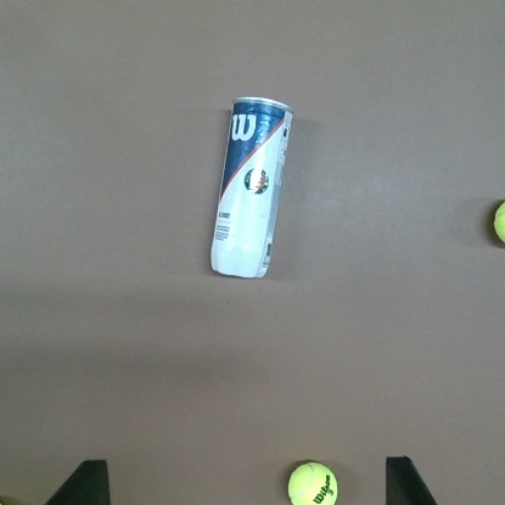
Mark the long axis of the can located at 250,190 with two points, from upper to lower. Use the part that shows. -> 264,98 and 238,276
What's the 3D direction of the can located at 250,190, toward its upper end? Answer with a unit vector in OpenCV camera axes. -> [0.15, -0.99, -0.07]
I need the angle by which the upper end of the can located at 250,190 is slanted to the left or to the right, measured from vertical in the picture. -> 8 degrees to the right
